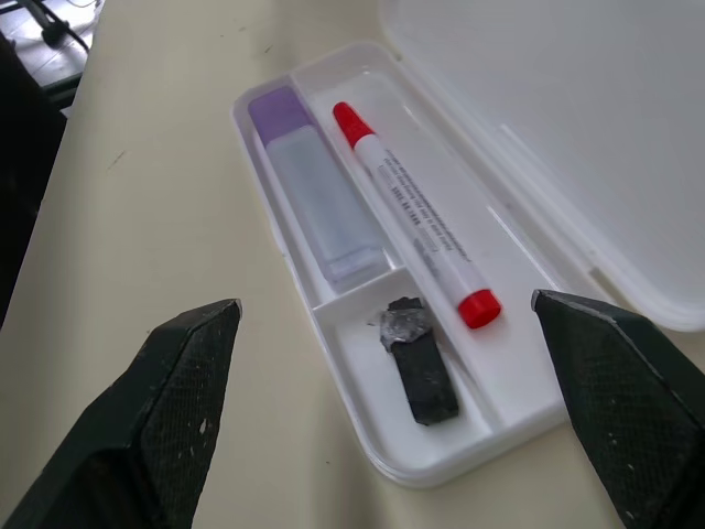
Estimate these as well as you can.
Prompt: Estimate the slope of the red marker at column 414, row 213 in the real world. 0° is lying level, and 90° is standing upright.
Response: 2 degrees

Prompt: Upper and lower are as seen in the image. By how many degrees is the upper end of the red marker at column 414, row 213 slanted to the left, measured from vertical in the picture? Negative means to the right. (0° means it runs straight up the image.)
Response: 35

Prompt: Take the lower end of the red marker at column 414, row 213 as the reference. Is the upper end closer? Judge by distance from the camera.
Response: nope

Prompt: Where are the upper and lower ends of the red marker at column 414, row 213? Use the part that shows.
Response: column 338, row 103 and column 489, row 322

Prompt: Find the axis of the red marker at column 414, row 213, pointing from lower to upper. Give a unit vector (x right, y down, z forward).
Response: x=-0.40, y=-0.75, z=0.53

